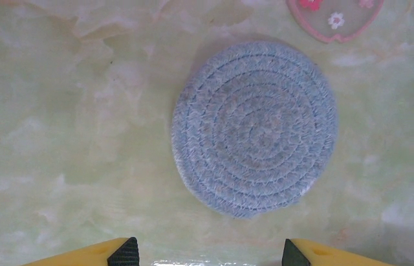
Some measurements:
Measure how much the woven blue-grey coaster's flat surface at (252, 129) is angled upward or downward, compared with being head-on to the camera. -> Down by 3 degrees.
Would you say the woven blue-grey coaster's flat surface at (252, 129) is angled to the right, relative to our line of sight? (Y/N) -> Y
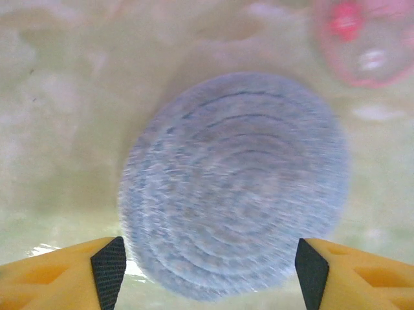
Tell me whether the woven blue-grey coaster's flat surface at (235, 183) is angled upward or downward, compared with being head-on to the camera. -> Down.
